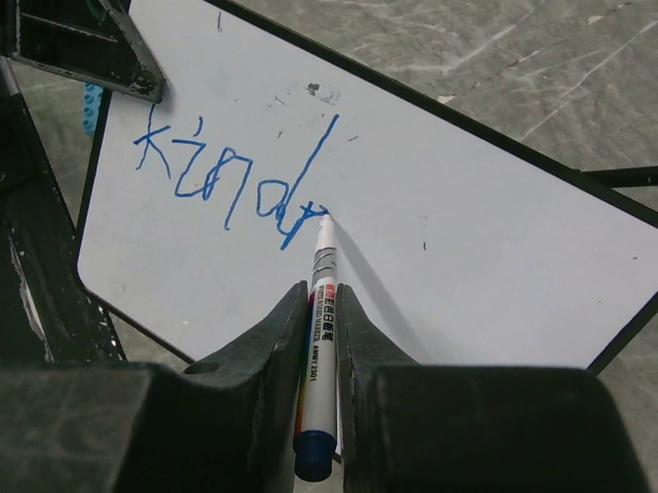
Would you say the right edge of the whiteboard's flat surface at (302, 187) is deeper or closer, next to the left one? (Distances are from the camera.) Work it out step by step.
Normal (right, down, forward): [-0.35, 0.25, -0.90]
Result: Closer.
